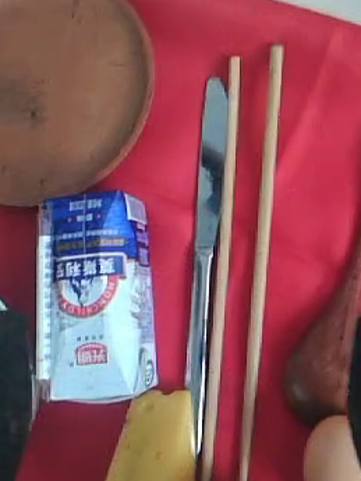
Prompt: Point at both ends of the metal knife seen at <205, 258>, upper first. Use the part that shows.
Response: <219, 77> and <190, 453>

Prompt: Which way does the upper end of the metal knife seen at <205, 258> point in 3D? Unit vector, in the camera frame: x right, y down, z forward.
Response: (0.08, -0.99, 0.09)

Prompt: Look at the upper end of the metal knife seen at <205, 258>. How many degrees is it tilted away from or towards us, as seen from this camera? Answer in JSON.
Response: {"direction": "away", "degrees": 4}

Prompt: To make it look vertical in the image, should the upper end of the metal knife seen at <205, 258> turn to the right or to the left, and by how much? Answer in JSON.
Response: {"turn": "left", "degrees": 4}

